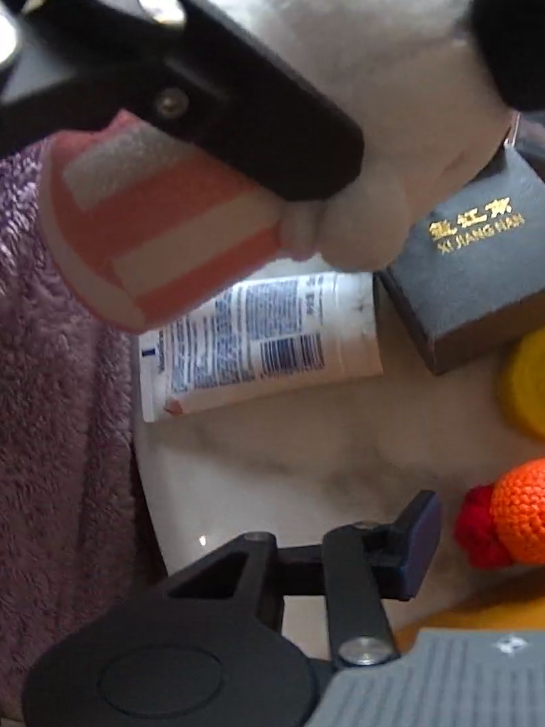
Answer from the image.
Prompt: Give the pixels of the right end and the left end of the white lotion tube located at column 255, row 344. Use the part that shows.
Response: column 379, row 310 and column 134, row 384

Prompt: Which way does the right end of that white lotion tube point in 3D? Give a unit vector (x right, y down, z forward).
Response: [0.88, -0.23, -0.41]

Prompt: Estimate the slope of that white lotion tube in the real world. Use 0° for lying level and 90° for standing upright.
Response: 13 degrees.

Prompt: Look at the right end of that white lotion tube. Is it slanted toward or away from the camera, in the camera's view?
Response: Toward the camera.

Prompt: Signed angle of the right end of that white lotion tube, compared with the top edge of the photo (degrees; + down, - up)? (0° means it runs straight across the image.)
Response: -17

